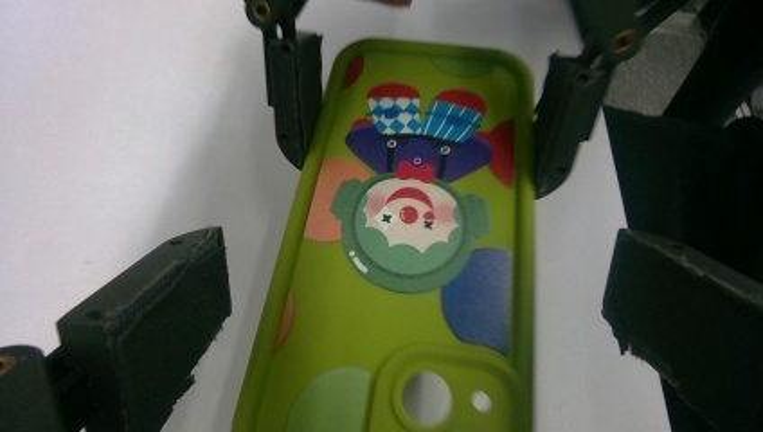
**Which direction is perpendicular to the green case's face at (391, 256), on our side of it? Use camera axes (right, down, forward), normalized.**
(-0.03, -0.42, -0.91)

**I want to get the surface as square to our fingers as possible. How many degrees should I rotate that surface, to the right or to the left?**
Turn it to the right by 2 degrees.

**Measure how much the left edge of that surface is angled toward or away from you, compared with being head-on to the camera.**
0 degrees.

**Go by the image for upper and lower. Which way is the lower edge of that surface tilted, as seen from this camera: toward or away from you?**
Toward me.

